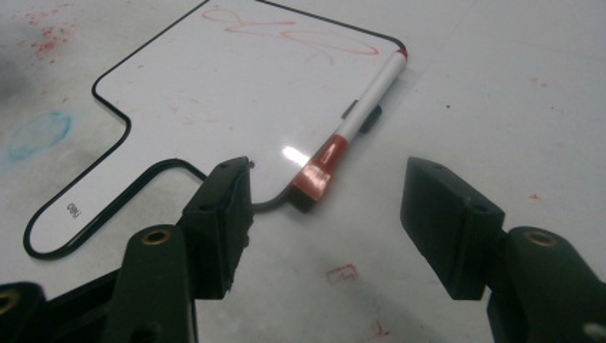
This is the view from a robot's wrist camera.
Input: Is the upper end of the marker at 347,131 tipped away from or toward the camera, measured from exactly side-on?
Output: Away from the camera.
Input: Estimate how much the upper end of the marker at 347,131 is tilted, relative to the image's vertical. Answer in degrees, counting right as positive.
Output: 36
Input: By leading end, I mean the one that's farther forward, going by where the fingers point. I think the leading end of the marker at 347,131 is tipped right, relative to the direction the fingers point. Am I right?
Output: Yes.
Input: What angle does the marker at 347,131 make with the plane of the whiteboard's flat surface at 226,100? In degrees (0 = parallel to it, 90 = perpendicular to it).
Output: 3 deg.
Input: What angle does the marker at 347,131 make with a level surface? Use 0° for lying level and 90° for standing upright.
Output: 3 deg.
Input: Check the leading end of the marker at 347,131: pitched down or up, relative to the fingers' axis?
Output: Up.
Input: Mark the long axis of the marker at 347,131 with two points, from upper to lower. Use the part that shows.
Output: 406,50 and 293,204
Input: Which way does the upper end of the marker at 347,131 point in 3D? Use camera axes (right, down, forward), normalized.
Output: [0.55, -0.72, 0.42]
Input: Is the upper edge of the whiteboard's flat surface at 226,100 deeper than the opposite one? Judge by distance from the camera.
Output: Yes.
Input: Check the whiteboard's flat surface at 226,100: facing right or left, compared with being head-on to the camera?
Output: Left.
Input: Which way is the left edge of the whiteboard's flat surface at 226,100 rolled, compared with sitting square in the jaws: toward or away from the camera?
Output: Away from the camera.
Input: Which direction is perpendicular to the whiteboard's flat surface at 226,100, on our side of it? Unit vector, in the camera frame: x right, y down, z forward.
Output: [-0.16, -0.53, -0.83]
